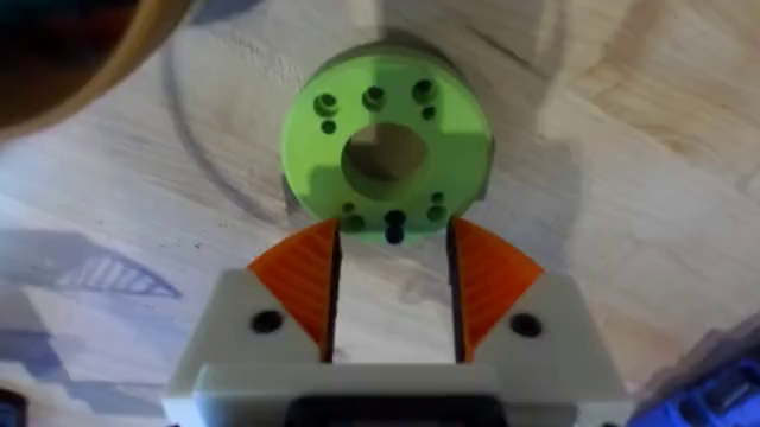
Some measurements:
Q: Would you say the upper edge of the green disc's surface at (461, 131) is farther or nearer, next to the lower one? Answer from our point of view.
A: nearer
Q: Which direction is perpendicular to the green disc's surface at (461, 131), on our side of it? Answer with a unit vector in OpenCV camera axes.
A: x=-0.04, y=0.58, z=-0.82
